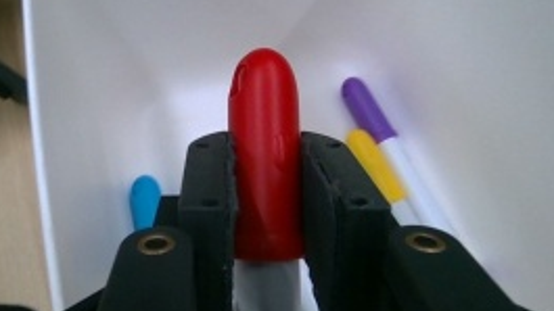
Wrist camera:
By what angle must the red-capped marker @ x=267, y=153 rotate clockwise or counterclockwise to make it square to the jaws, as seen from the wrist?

turn it 3 degrees clockwise

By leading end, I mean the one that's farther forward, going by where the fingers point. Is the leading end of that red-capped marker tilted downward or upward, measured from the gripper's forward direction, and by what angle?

51 degrees upward

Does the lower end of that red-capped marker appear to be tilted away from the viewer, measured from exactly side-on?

no

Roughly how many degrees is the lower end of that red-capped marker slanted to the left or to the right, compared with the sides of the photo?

4 degrees to the right

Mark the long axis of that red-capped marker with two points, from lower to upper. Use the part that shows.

x=274, y=260 and x=260, y=49

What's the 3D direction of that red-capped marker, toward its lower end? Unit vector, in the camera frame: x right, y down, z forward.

x=0.07, y=0.95, z=-0.31

